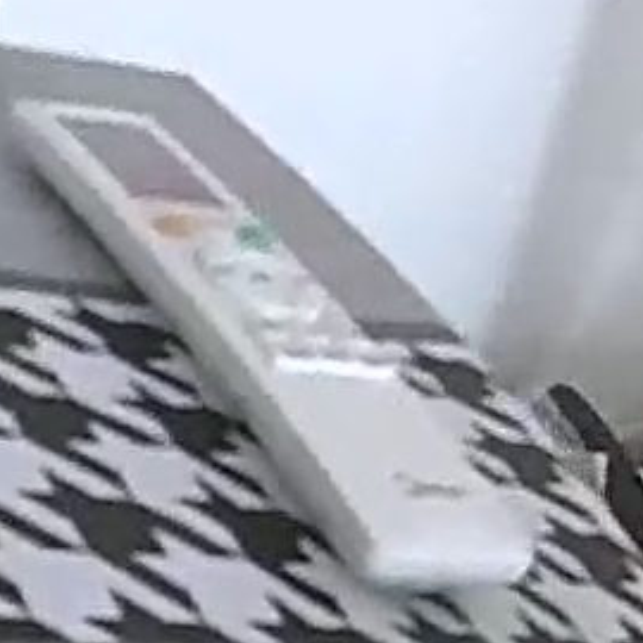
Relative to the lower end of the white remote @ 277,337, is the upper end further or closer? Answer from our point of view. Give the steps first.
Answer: Ends: upper 39,85; lower 485,614
Axis, lower to upper (right, down, forward): (-0.51, -0.53, 0.67)
Result: further
